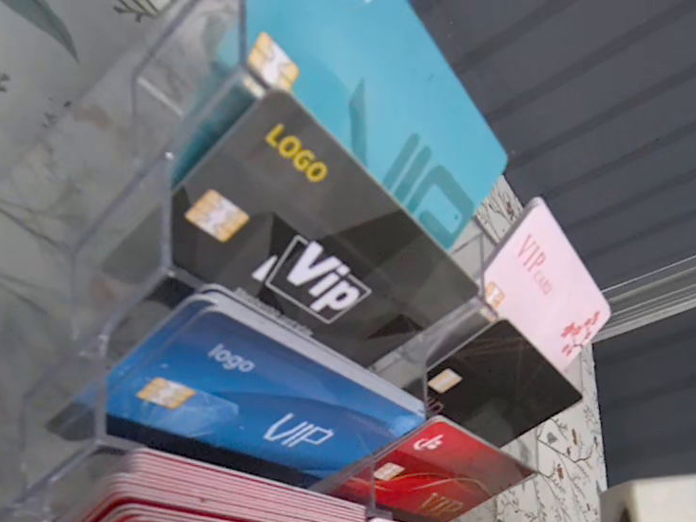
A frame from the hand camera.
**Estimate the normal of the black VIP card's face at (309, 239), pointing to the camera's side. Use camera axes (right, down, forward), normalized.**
(0.25, 0.75, -0.61)

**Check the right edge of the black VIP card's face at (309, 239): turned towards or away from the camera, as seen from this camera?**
Away.

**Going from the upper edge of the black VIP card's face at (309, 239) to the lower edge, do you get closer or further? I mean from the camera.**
Further.

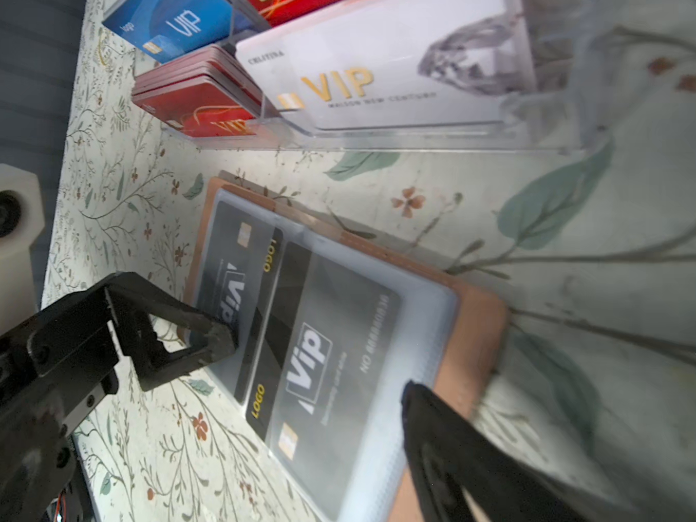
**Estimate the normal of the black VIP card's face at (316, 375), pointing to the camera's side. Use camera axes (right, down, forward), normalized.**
(-0.53, 0.03, -0.85)

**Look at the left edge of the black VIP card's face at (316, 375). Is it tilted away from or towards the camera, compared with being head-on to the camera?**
Away.

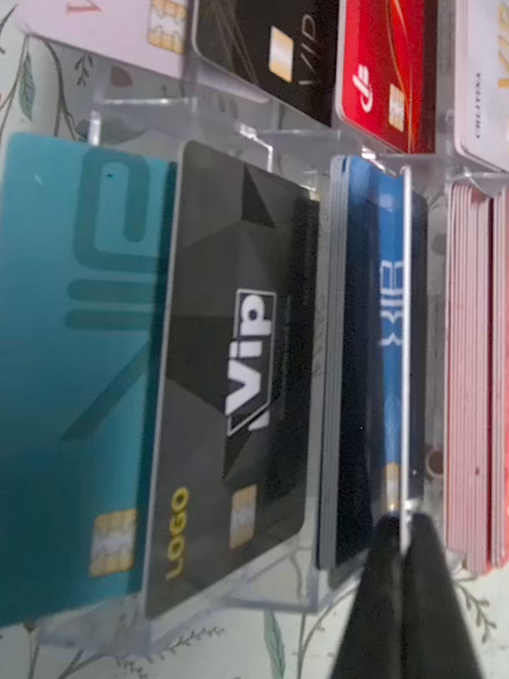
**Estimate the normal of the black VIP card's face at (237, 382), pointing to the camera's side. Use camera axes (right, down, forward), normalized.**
(0.78, 0.06, -0.62)

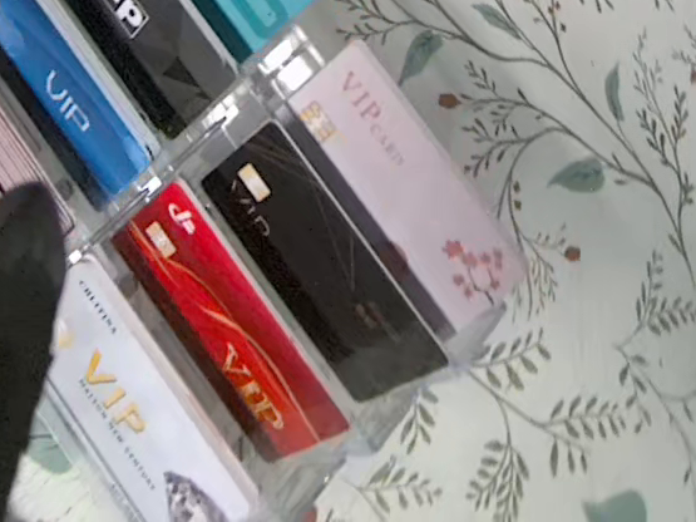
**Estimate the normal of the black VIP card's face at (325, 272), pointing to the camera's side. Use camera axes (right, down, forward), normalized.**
(-0.56, 0.63, -0.53)

